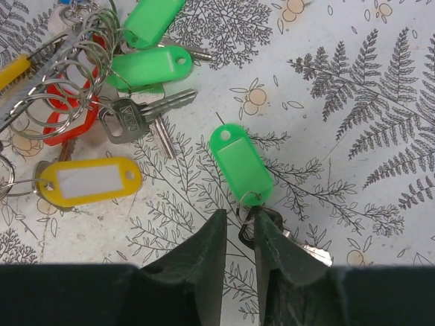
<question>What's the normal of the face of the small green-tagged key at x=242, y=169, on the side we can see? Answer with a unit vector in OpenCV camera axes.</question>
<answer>[-0.18, -0.15, -0.97]</answer>
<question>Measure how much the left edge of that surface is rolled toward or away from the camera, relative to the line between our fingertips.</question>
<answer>Away by 5 degrees</answer>
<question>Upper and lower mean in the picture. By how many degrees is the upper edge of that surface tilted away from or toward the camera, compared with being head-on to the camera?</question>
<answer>Away by 7 degrees</answer>
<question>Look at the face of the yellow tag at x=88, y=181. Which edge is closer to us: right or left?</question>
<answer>Left</answer>
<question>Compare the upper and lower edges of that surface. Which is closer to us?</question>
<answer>Lower</answer>
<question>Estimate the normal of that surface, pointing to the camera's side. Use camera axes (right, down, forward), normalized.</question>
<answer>[0.69, -0.30, -0.66]</answer>
